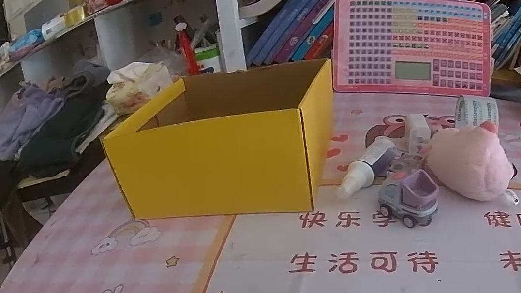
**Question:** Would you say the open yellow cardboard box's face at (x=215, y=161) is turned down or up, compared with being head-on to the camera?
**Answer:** down

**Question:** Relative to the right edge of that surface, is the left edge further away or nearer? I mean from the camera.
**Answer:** further away

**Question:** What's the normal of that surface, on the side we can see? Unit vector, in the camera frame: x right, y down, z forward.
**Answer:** x=-0.25, y=0.47, z=-0.85

